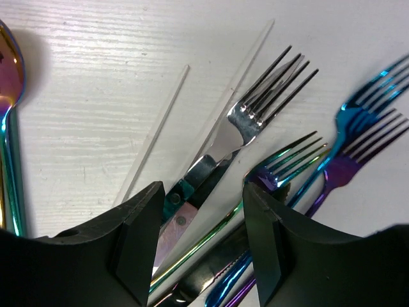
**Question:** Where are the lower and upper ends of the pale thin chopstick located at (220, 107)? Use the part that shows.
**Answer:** (175, 185) and (272, 19)

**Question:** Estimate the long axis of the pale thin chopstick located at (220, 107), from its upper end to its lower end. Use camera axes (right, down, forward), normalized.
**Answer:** (-0.51, 0.85, 0.11)

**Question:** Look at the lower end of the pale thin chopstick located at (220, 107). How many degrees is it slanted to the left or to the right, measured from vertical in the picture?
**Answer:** 31 degrees left

